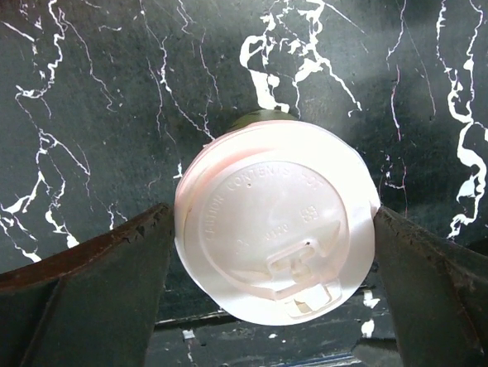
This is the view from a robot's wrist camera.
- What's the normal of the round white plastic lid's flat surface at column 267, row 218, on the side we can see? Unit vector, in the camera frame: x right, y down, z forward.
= [-0.11, 0.32, -0.94]
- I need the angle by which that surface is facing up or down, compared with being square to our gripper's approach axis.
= up by 33°
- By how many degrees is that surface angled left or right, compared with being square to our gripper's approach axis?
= left by 1°
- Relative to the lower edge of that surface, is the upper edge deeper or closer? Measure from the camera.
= closer
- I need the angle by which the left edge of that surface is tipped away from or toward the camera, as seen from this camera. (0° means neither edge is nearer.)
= away from the camera by 3°
